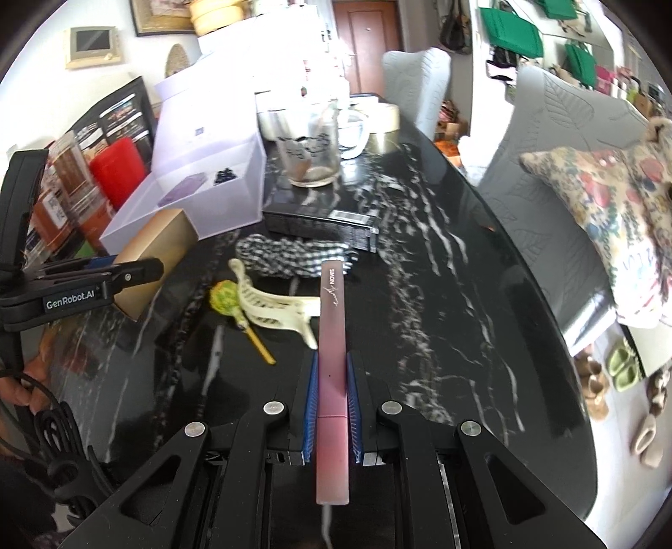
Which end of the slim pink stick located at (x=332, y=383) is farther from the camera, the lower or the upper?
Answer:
Upper.
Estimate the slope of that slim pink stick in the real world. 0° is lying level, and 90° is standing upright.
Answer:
2 degrees.
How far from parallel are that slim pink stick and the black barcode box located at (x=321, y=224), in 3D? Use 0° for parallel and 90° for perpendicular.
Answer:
64 degrees.
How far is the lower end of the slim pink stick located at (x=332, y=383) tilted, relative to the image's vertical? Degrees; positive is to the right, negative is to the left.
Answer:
0
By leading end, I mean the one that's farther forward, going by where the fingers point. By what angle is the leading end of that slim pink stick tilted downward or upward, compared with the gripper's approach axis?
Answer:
Up by 37 degrees.
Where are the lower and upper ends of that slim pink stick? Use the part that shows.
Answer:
(x=332, y=504) and (x=331, y=260)
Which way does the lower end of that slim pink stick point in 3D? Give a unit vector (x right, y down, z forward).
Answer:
x=0.01, y=0.76, z=-0.65
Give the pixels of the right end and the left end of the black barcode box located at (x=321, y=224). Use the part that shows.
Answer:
(x=379, y=236) and (x=261, y=215)
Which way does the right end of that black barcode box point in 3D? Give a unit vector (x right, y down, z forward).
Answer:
x=0.90, y=0.24, z=-0.38
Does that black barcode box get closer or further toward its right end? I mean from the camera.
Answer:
Closer.
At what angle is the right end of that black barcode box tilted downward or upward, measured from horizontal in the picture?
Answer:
Down by 10 degrees.
